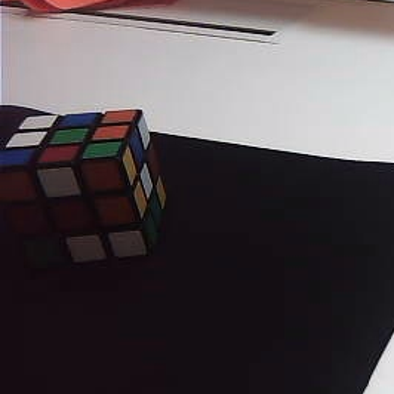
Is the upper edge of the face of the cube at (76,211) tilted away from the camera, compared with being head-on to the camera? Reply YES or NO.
NO
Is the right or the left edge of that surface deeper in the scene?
The left edge
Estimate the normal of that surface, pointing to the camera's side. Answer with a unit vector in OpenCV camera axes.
x=-0.11, y=0.51, z=-0.85
